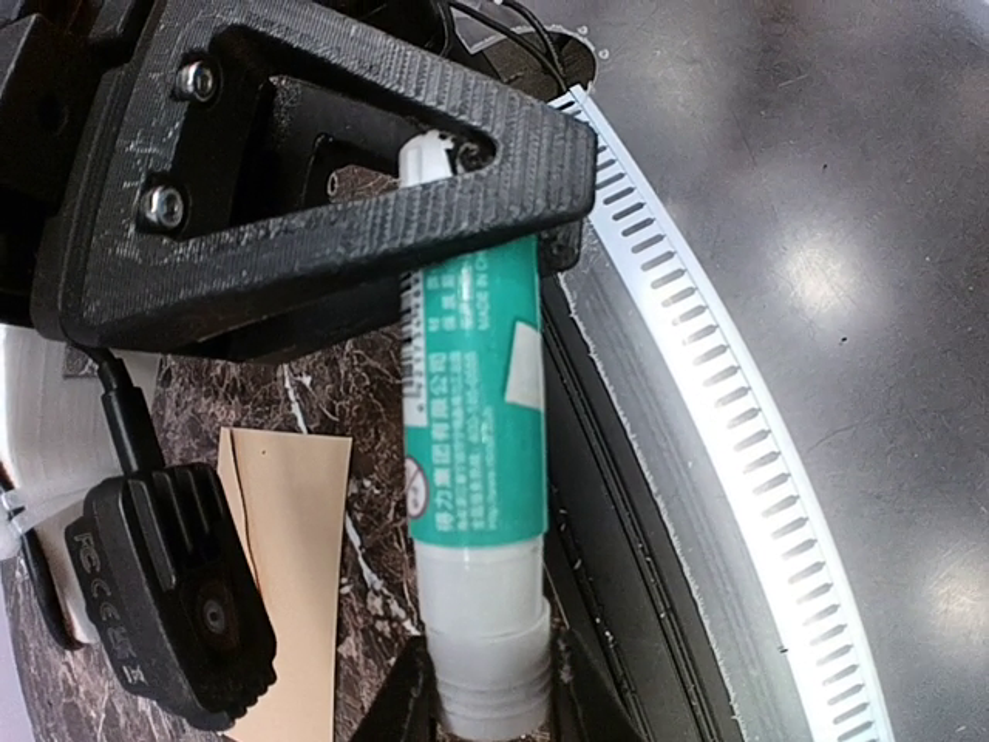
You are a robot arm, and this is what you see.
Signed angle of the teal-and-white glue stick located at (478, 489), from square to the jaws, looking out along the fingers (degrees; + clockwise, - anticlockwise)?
-3
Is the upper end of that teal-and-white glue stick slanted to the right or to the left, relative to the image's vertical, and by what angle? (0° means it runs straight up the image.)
Left by 4 degrees.
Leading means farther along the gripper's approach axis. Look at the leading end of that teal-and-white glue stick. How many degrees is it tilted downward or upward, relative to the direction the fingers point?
Up by 66 degrees.
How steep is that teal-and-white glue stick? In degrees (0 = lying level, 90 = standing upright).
15 degrees.
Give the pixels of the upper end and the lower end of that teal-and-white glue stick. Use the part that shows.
(463, 240) and (495, 739)
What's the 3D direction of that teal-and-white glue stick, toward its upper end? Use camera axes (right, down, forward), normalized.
[-0.06, -1.00, 0.00]
